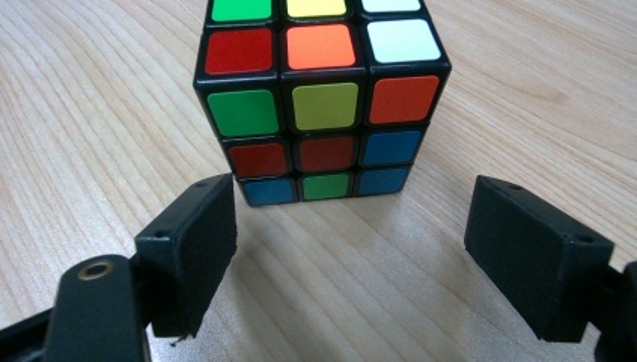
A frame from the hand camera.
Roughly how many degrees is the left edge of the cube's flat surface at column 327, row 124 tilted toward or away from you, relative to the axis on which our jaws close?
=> Toward by 5 deg
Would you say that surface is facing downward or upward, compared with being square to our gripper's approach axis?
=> Down
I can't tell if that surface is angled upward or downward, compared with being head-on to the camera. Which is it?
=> Down
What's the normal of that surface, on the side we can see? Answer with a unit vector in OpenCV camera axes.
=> (0.09, 0.83, -0.54)
